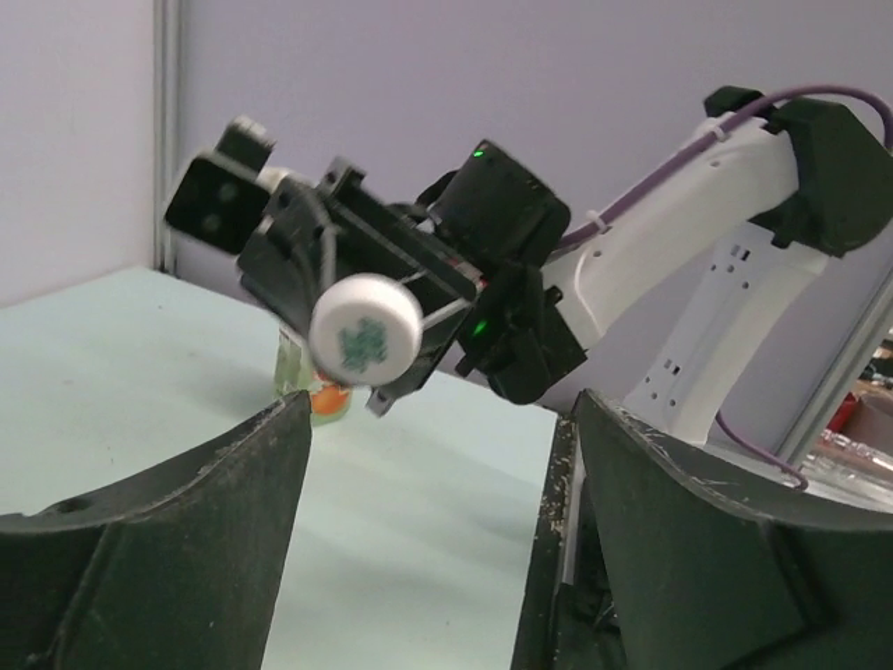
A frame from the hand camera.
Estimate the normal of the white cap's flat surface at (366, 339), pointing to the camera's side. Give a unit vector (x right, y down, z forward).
[-0.05, 0.56, -0.82]
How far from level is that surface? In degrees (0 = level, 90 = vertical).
81°
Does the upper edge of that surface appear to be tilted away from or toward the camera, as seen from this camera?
toward
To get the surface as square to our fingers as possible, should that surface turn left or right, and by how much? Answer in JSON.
{"turn": "right", "degrees": 3}
